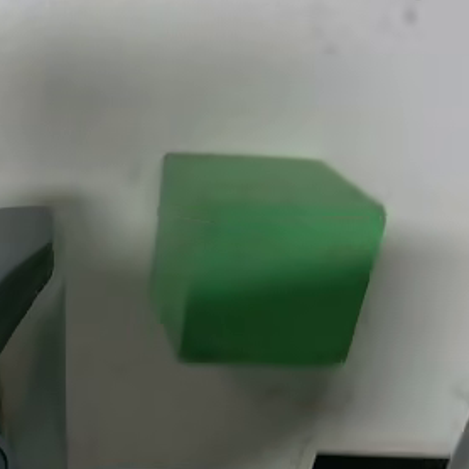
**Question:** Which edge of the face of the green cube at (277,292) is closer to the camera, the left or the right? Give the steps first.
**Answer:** Normal (right, down, forward): (0.21, 0.29, -0.93)
Result: left

